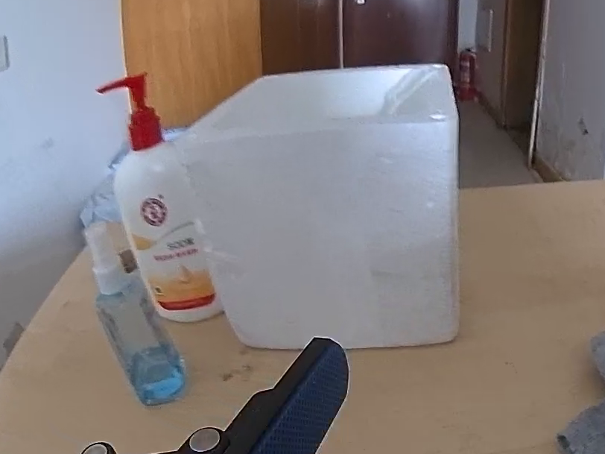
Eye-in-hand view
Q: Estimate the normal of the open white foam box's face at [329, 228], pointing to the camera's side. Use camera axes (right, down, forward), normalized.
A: [-0.22, 0.50, -0.84]
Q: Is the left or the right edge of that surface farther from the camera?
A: Left.
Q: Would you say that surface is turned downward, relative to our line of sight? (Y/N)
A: Y
